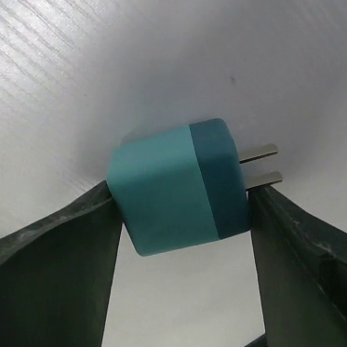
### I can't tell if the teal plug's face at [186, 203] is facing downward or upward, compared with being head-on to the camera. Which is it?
down

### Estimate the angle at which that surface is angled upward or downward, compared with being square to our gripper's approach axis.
26 degrees up

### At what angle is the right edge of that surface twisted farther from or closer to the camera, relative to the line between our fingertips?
2 degrees farther

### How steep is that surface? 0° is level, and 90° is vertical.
4 degrees

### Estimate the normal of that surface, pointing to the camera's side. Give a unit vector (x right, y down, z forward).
(-0.01, 0.47, -0.88)

